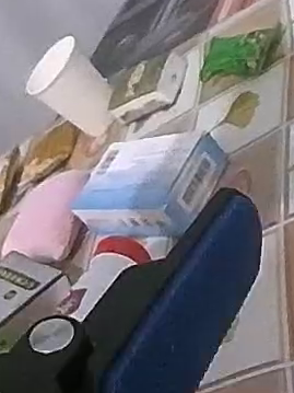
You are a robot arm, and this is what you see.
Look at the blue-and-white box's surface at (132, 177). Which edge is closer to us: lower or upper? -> the lower edge
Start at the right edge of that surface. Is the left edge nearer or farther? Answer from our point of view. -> farther
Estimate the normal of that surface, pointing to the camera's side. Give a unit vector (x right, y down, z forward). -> x=-0.67, y=-0.61, z=-0.43
